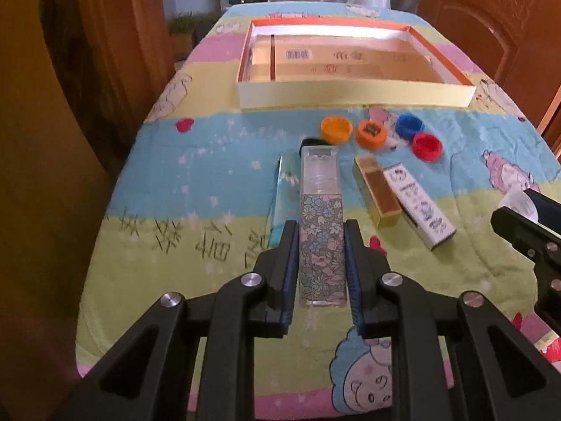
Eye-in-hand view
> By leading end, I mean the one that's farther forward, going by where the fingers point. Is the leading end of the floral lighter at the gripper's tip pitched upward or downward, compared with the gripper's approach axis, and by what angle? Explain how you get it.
Ends: upper x=320, y=145; lower x=323, y=306
Axis, lower to upper (right, down, forward): x=0.06, y=-0.92, z=0.39
Fingers: x=0.14, y=-0.44, z=0.89
Result: upward by 40 degrees
